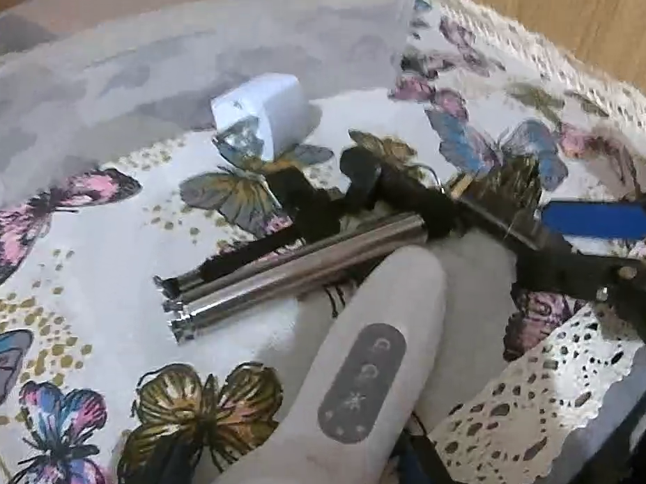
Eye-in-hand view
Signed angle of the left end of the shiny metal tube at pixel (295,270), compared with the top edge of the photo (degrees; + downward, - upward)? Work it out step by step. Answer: Ends: left (168,323); right (423,222)
Result: 22
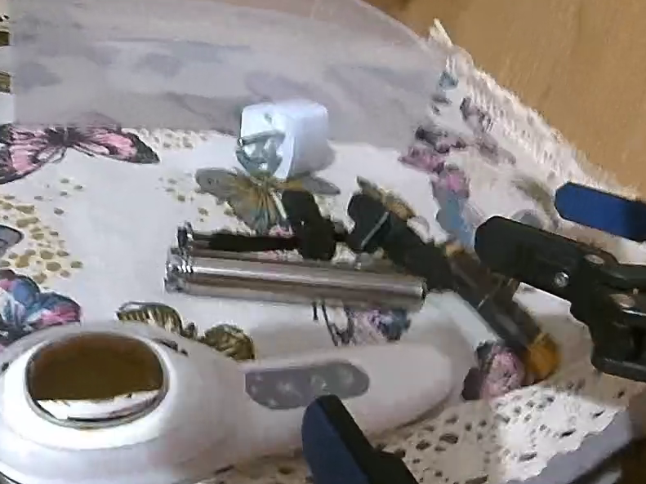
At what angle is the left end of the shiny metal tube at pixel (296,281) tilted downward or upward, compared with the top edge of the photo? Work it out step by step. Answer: Ends: left (165,269); right (425,293)
Result: Up by 5 deg
